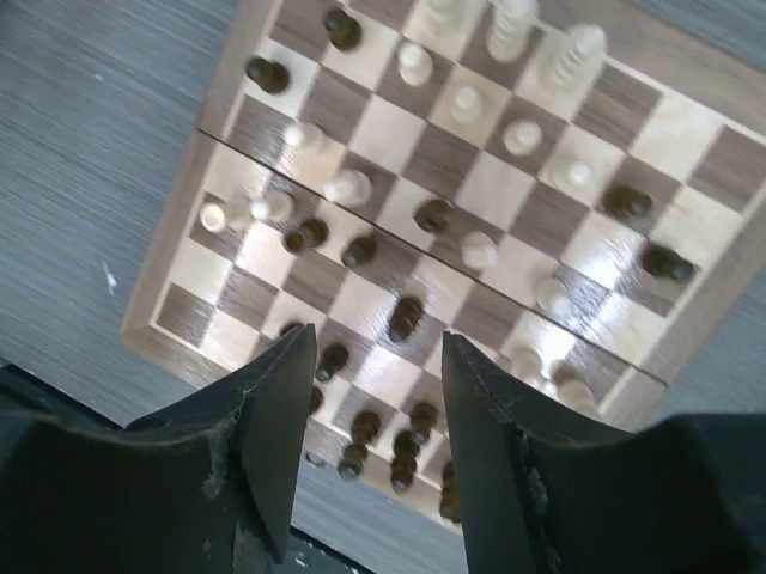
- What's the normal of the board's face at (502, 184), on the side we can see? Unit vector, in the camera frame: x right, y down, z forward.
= [-0.16, 0.22, -0.96]
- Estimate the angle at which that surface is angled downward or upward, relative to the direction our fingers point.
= 37 degrees upward
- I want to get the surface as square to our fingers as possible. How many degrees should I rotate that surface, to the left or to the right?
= turn it 11 degrees to the right
